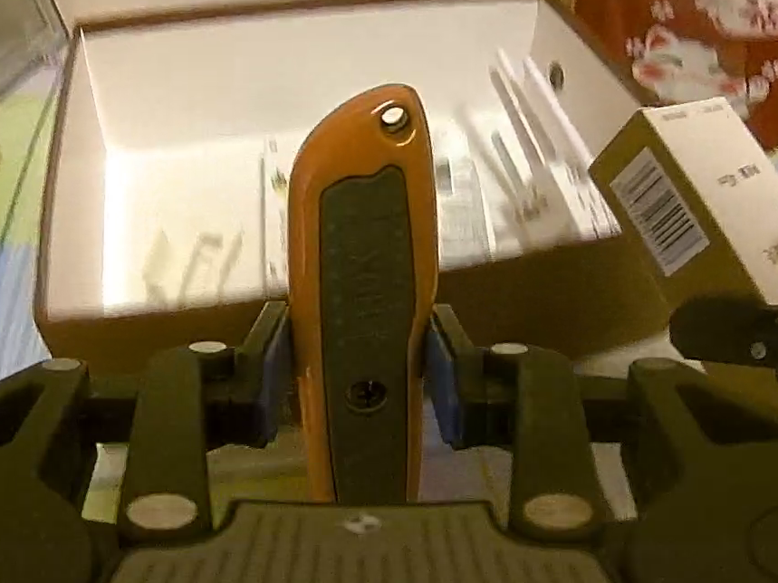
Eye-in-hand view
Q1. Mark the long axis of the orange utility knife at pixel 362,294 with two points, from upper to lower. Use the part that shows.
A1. 370,83 and 354,503

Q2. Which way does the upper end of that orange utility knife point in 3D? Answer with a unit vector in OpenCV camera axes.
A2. x=0.04, y=-0.97, z=-0.24

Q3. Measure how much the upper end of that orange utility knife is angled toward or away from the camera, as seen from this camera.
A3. 16° toward the camera

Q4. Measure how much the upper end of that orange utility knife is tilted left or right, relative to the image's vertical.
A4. 2° right

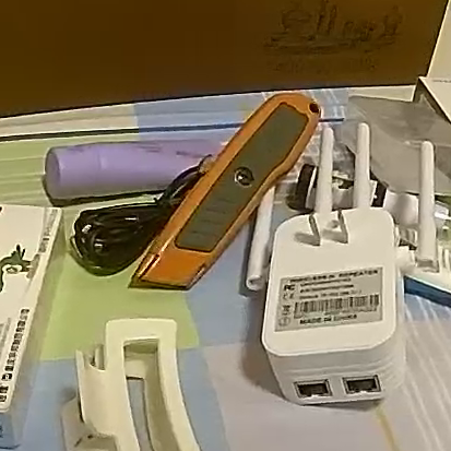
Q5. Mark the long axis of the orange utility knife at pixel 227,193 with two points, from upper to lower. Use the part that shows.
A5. 306,93 and 148,293

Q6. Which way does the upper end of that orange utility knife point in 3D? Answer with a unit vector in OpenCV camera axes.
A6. x=0.54, y=-0.70, z=0.46

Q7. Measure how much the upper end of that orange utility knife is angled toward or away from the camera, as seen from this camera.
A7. 30° away from the camera

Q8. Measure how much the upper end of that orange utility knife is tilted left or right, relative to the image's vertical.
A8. 38° right

